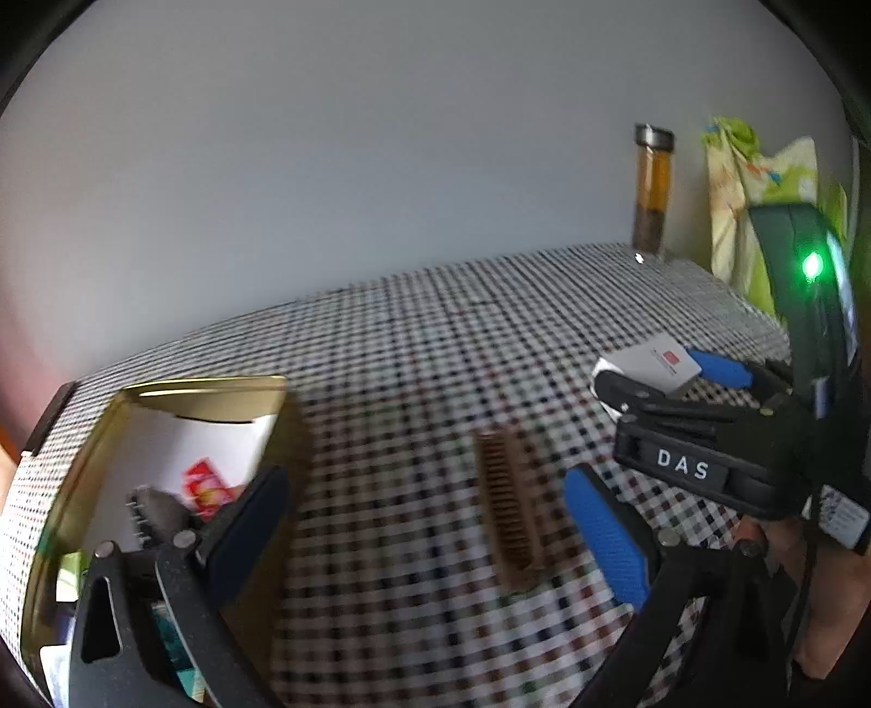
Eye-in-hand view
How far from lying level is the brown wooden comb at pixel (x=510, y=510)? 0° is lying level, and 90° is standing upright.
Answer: 4 deg
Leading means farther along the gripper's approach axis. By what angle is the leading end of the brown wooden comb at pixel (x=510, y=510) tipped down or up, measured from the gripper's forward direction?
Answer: Up by 29 deg
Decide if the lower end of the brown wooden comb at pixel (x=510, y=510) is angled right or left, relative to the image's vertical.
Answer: Right
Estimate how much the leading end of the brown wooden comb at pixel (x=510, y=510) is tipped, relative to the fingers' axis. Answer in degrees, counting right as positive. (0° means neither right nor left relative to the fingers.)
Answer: -3
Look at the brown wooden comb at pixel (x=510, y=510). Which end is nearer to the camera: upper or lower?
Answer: Lower
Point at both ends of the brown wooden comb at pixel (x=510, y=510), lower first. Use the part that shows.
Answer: (x=524, y=592) and (x=493, y=428)
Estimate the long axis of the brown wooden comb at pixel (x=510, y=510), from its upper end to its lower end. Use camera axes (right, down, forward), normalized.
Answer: x=0.08, y=0.66, z=-0.75
